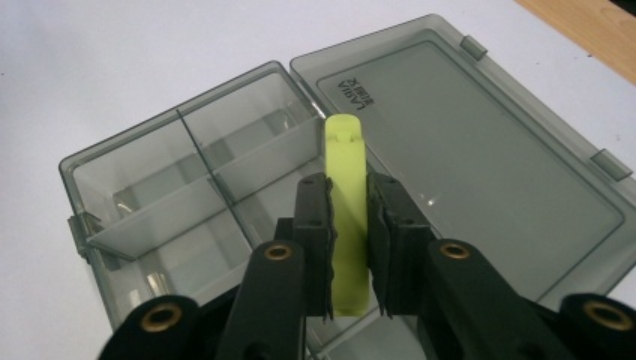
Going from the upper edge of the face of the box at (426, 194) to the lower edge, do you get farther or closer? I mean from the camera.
closer
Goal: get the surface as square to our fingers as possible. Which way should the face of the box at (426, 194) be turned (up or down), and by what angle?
turn it 42 deg down
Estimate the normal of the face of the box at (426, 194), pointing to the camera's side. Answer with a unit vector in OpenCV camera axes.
[-0.03, -0.41, -0.91]
